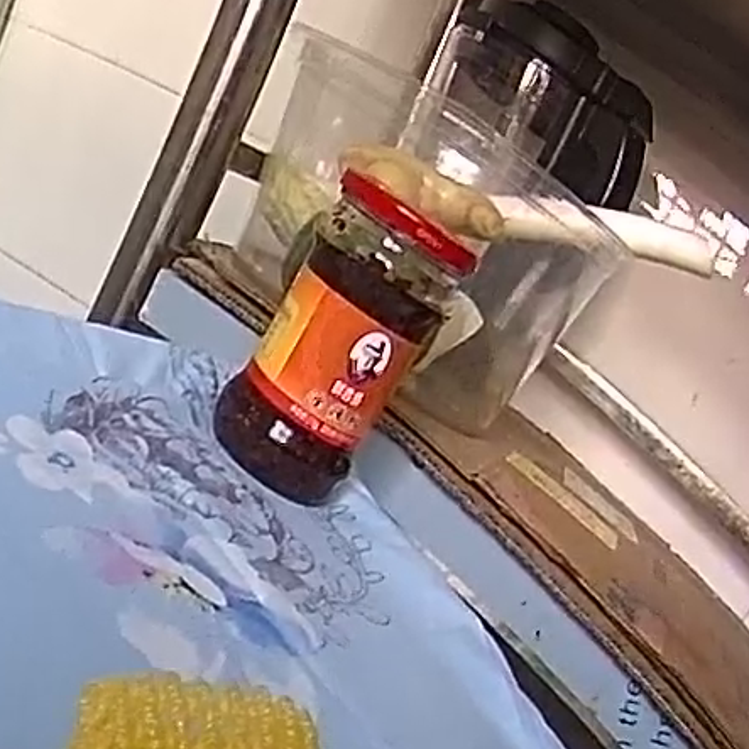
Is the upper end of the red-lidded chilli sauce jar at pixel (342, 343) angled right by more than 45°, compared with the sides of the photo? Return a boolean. False
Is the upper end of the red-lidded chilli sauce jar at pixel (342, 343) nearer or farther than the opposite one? Nearer
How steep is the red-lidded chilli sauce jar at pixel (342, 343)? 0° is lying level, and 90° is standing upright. 88°
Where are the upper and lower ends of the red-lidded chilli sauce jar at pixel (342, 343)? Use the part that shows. (412, 201) and (263, 483)
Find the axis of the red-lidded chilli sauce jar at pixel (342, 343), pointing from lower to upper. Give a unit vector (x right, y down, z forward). [0.52, -0.84, -0.17]
